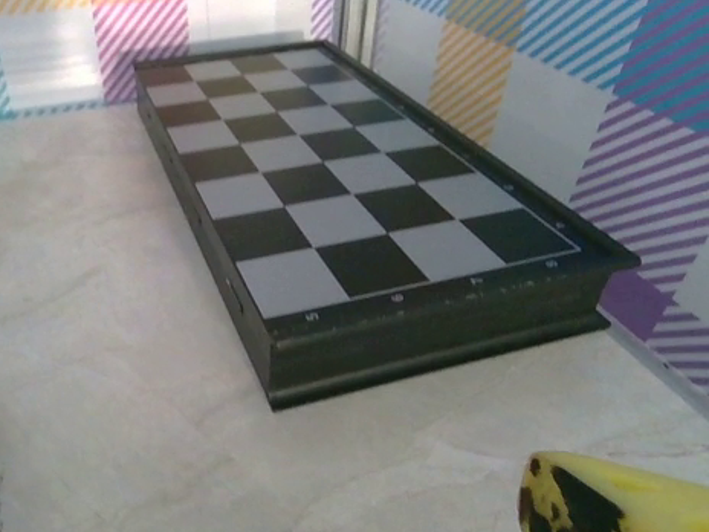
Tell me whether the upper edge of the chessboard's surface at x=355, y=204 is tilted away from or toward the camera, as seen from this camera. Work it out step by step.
Normal (right, down, forward): (0.11, -0.79, -0.60)
Result: away from the camera
